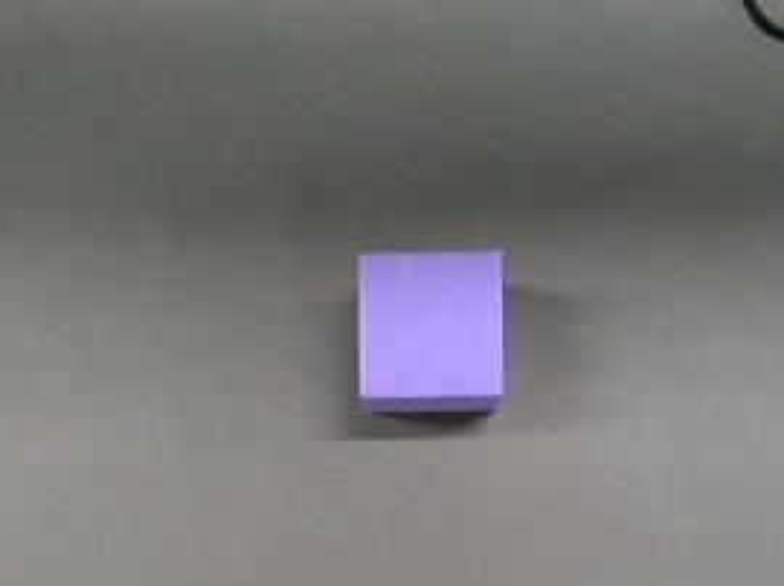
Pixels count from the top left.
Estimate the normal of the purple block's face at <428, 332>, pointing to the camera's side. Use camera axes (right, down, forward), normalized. (-0.03, -0.22, -0.97)
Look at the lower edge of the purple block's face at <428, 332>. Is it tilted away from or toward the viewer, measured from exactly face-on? Toward the viewer
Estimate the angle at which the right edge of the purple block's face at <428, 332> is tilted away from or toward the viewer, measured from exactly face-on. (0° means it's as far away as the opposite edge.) 0 deg
